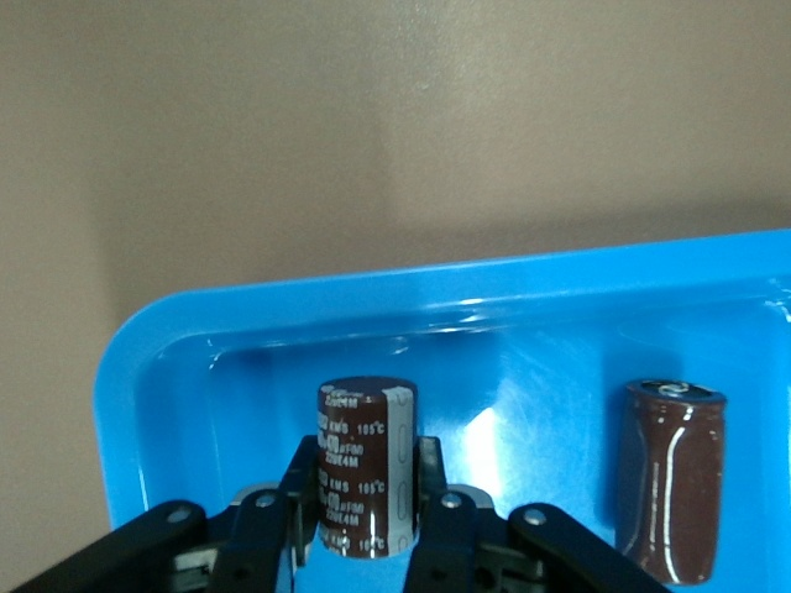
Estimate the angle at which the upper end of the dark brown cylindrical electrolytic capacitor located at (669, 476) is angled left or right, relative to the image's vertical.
Right by 3°.
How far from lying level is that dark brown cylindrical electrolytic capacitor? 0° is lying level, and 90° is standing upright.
0°.
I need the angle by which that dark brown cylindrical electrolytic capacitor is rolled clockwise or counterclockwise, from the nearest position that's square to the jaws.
Clockwise by 1°.
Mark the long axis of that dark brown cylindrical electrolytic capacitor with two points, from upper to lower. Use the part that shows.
(674, 380) and (664, 583)
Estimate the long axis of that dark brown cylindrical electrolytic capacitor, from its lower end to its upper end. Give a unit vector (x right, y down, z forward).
[0.00, -1.00, -0.06]
